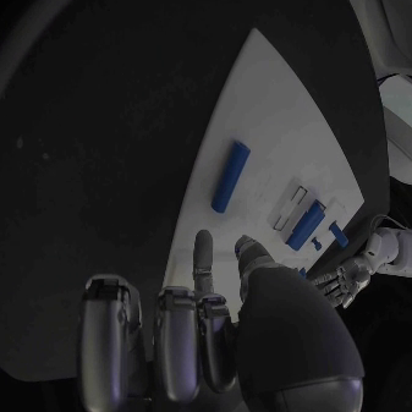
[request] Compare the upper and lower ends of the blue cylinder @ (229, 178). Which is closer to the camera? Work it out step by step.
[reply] Ends: lower (217, 211); upper (243, 144)
Axis, upper to lower (right, down, forward): [-0.33, 0.82, 0.47]
Result: Upper
